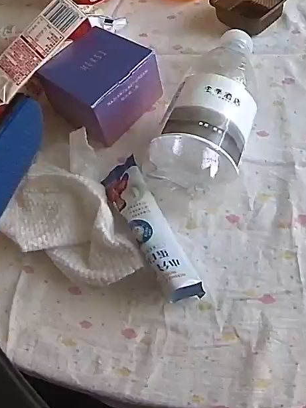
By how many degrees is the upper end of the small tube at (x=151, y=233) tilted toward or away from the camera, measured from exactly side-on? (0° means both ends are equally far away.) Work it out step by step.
Ends: upper (x=115, y=162); lower (x=191, y=302)
Axis, lower to upper (right, down, forward): [-0.37, -0.71, 0.60]
Result: 35 degrees away from the camera
